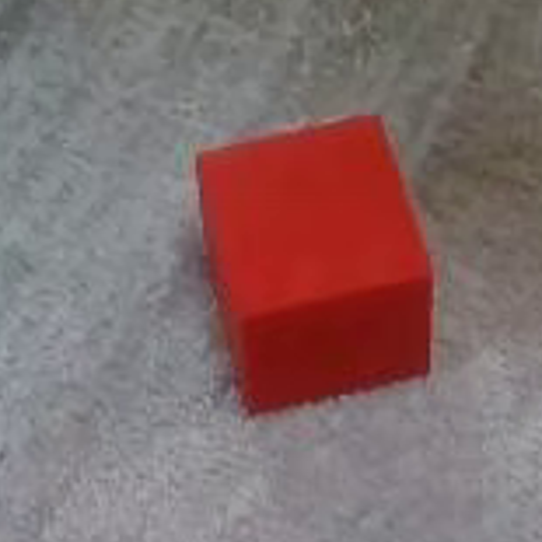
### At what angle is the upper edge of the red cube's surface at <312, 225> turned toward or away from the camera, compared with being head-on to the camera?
31 deg away

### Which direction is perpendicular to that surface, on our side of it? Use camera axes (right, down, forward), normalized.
[-0.11, -0.49, -0.87]

